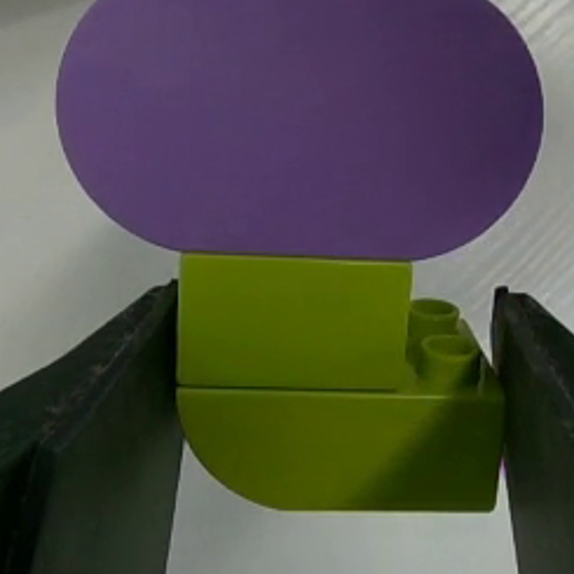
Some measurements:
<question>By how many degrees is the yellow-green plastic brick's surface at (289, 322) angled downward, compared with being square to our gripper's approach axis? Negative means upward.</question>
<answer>-35</answer>
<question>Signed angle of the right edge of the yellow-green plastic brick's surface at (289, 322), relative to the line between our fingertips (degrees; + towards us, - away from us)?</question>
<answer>-6</answer>
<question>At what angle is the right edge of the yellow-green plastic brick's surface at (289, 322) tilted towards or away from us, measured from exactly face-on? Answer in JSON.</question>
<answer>{"direction": "away", "degrees": 1}</answer>
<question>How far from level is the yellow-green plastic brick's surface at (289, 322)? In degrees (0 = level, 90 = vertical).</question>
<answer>22°</answer>
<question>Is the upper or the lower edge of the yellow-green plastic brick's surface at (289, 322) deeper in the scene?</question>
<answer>lower</answer>
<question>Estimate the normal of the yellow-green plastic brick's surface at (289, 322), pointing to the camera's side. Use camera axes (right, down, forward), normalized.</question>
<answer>(0.01, 0.34, -0.94)</answer>
